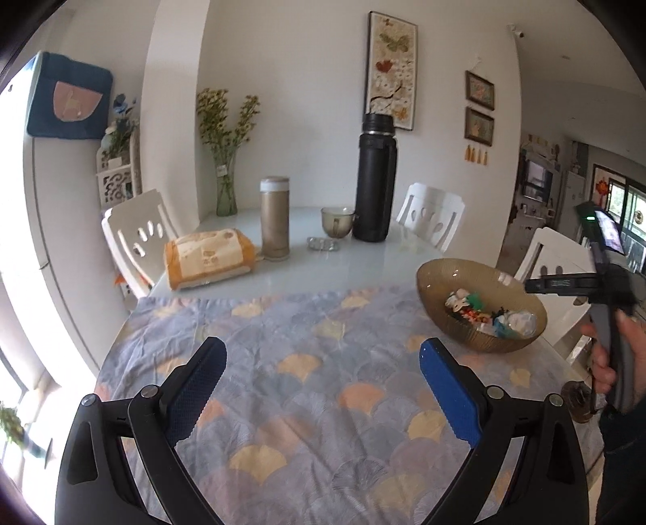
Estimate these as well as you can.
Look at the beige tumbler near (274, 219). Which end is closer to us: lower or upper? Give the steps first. Ends: lower (275, 260); upper (274, 177)
Axis, upper to lower (right, down, forward): x=-0.05, y=0.91, z=0.42
Result: upper
